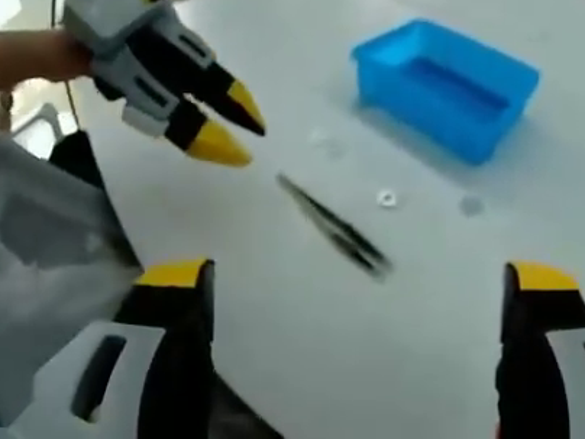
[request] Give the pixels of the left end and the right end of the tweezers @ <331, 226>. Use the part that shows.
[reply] <277, 175> and <388, 273>
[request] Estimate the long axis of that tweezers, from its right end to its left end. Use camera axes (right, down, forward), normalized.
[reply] (-0.61, -0.63, 0.48)
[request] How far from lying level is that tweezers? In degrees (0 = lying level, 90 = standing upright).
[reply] 0°
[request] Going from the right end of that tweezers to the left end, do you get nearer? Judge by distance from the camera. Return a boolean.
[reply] False
